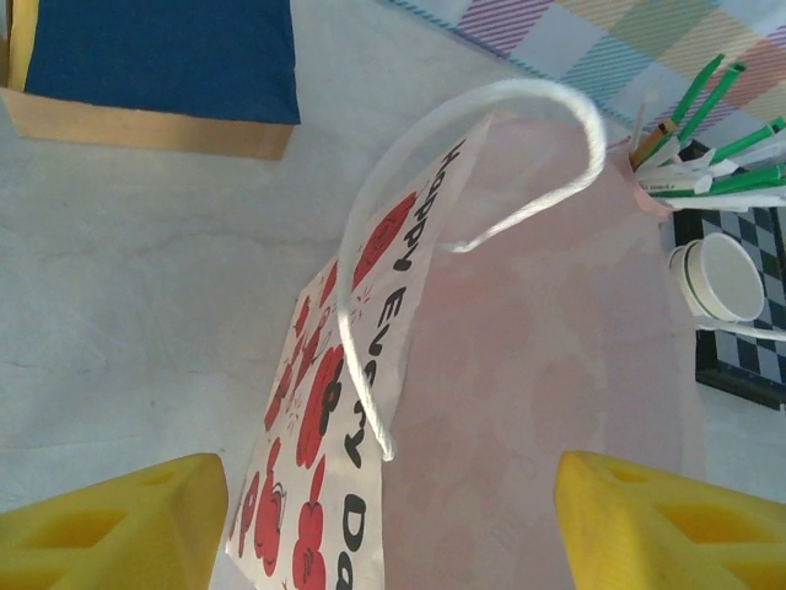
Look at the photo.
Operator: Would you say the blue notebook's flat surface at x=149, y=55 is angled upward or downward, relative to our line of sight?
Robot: Up.
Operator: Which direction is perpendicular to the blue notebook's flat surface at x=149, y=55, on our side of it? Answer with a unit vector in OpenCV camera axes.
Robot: [0.37, -0.34, -0.87]
